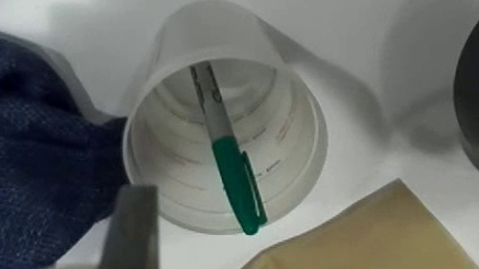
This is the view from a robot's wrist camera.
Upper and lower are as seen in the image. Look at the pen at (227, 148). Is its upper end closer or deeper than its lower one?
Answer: Deeper
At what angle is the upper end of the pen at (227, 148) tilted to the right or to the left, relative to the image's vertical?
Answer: 19 degrees left
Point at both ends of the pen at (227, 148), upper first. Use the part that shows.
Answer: (197, 64) and (256, 233)
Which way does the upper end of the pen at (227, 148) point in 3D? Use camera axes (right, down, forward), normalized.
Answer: x=-0.31, y=-0.85, z=0.43
